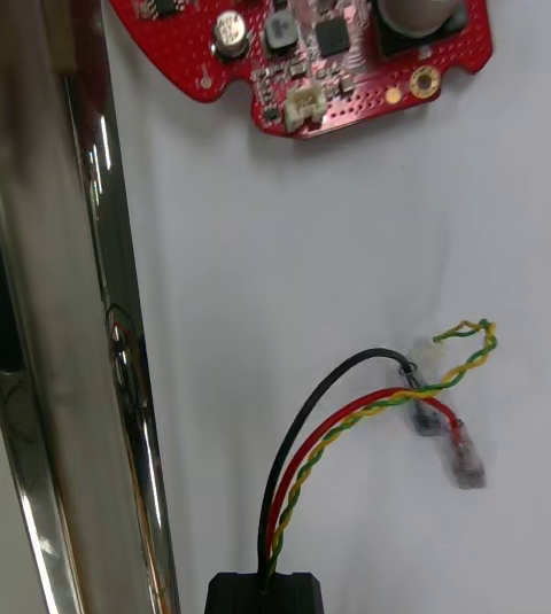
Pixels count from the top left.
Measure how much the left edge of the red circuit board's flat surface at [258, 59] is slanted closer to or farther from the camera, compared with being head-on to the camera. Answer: farther by 2 deg
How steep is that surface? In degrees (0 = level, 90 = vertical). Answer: 7 deg
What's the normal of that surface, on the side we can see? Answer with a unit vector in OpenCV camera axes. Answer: (0.00, 0.18, -0.98)
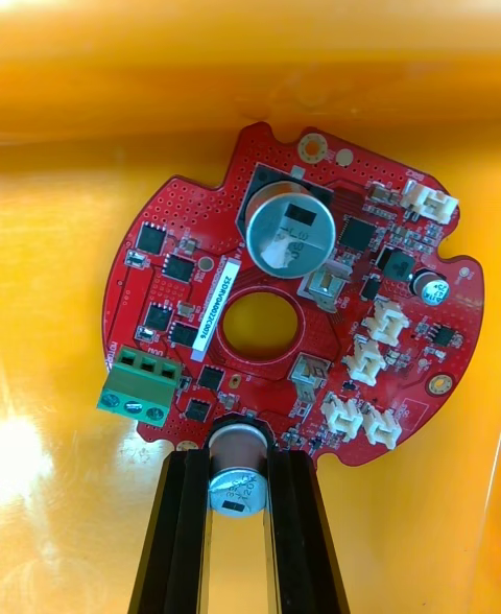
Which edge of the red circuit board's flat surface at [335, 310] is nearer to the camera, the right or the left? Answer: left
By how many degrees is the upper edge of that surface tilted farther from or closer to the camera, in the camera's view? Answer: closer by 24 deg
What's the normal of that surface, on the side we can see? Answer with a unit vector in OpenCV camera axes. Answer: (0.12, 0.38, -0.92)
